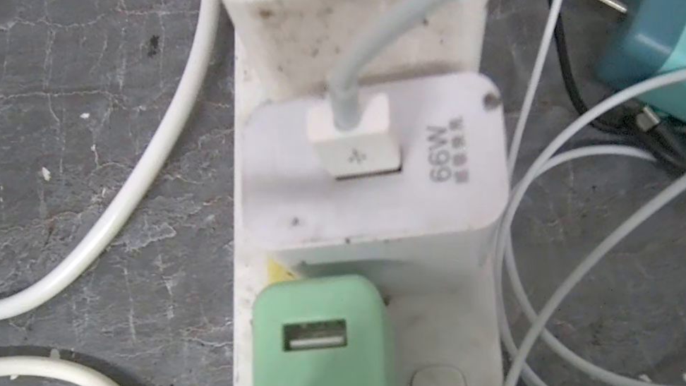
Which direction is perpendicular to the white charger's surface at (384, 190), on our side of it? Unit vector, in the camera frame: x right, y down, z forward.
(-0.20, -0.37, -0.91)

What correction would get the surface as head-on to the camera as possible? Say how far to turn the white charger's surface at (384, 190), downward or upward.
Turn it 22° down

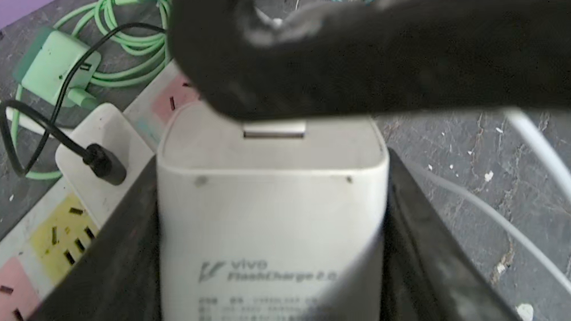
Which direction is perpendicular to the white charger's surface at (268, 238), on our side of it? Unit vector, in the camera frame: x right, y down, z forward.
(0.04, 0.52, -0.85)

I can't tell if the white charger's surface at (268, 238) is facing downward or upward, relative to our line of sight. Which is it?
Down

